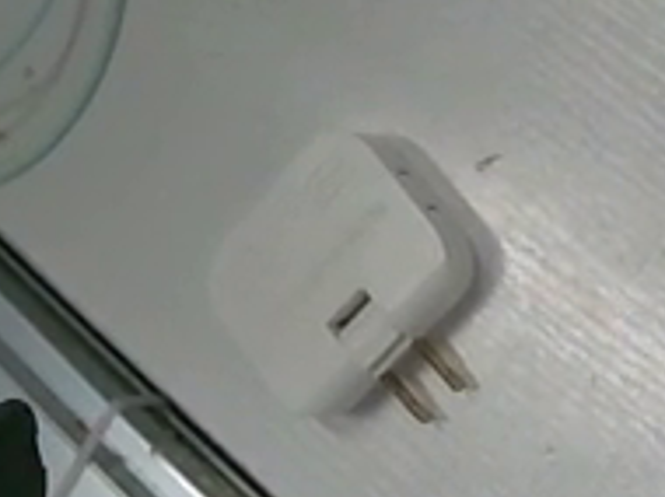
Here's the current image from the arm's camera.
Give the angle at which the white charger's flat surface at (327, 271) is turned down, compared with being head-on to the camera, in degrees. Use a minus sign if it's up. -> -1
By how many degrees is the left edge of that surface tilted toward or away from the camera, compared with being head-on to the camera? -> 34 deg away from the camera
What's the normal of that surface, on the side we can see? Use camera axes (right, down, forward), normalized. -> [-0.55, -0.03, -0.84]
